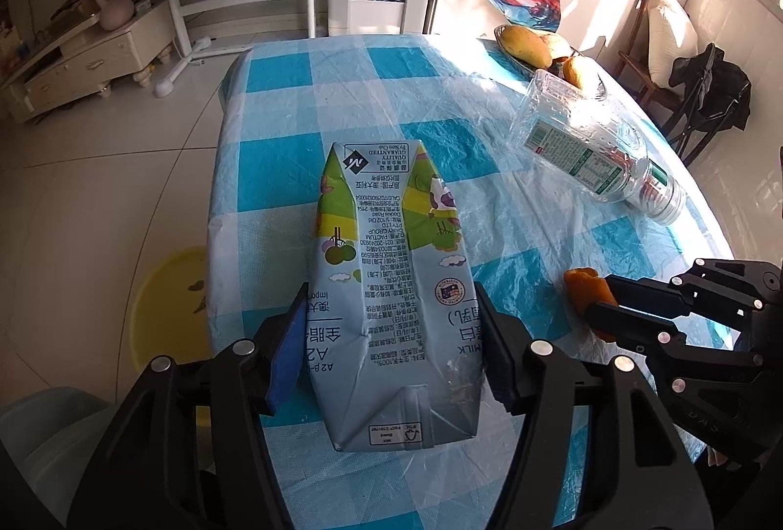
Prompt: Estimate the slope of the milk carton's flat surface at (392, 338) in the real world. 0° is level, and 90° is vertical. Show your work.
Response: Normal (right, down, forward): (0.02, -0.43, -0.90)
Up: (0.13, -0.38, -0.92)
Result: 7°

